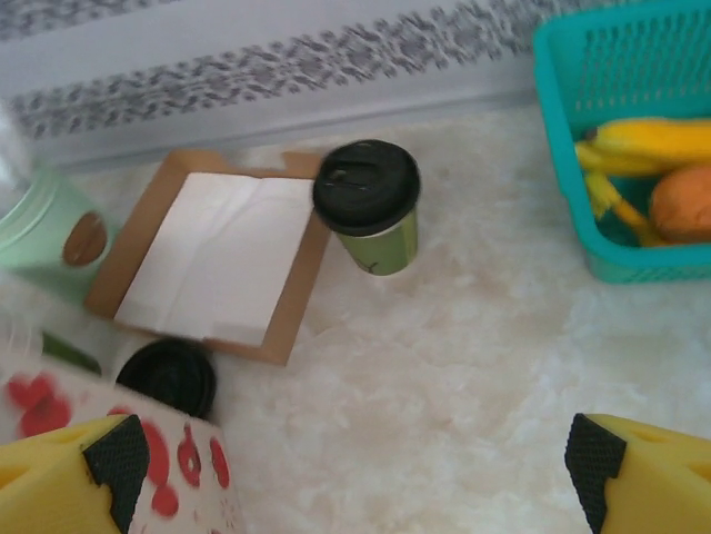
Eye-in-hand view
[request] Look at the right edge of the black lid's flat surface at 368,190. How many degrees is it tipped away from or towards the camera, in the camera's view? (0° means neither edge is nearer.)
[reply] Towards by 14°.
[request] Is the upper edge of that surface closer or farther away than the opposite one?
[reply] Farther away.
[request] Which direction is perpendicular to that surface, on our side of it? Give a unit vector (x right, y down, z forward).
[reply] x=-0.23, y=-0.42, z=-0.88
